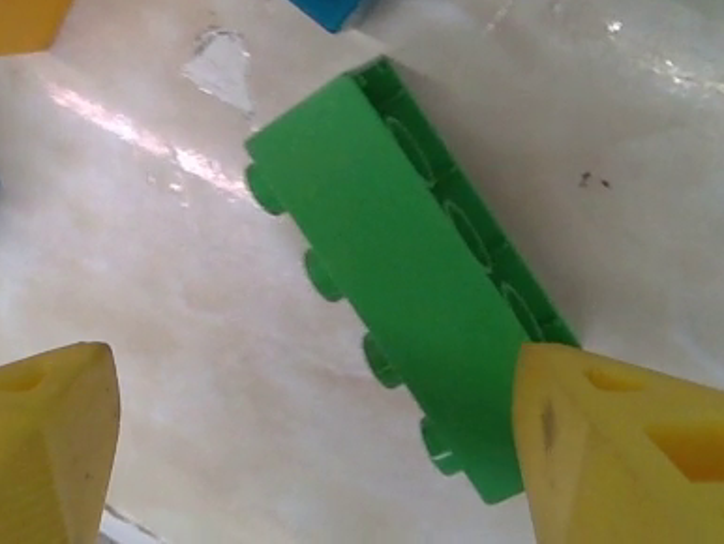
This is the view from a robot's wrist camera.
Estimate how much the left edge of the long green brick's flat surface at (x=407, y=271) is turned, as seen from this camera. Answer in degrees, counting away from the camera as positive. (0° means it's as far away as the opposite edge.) 9
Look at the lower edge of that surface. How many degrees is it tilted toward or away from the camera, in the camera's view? away by 20 degrees
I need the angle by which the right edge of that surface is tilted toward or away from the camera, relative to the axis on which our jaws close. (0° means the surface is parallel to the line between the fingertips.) toward by 16 degrees
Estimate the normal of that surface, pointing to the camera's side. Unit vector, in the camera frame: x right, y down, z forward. (-0.21, 0.34, -0.92)
